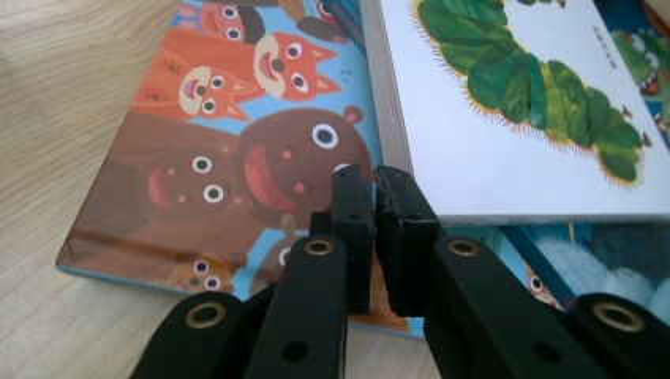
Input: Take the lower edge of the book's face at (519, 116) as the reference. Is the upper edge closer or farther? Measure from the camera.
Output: Farther
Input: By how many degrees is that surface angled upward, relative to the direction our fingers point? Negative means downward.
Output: 40
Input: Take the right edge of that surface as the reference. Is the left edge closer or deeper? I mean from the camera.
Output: Closer
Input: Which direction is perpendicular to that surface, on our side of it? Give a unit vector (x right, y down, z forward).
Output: (0.25, -0.37, -0.90)
